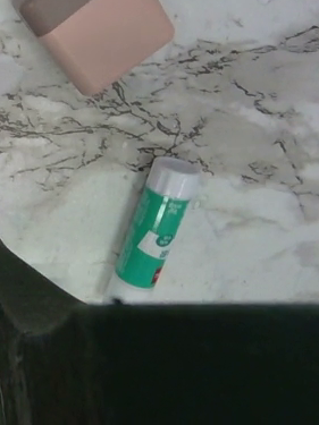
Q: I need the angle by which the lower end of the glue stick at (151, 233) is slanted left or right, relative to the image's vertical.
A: Left by 22 degrees
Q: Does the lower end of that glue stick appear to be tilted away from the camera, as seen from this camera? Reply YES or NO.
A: YES
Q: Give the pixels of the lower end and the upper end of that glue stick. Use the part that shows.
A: (122, 306) and (180, 160)
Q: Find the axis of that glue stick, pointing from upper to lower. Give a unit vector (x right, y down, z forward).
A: (-0.33, 0.87, 0.37)
